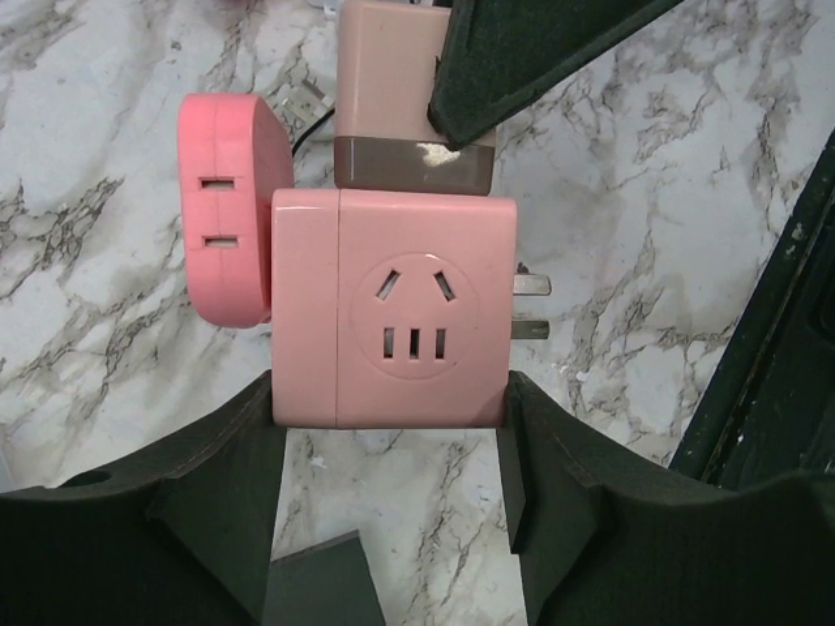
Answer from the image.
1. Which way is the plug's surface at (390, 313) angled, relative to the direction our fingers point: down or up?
Up
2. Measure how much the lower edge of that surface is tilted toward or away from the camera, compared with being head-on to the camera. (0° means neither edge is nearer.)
Away by 5°
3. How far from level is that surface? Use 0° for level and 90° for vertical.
20°
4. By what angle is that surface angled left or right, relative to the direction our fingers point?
Right by 9°
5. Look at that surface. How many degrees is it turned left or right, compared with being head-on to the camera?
Right by 3°
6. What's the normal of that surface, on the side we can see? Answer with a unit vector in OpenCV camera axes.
(0.11, 0.08, -0.99)
